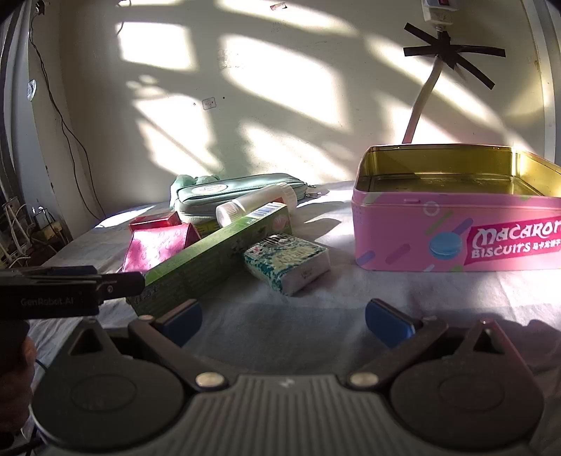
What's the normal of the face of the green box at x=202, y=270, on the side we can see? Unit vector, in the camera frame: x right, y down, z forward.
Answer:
(0.69, 0.15, -0.71)
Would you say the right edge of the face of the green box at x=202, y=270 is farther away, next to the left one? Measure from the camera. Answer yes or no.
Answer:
Yes
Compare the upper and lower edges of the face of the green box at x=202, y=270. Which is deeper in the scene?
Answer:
Lower
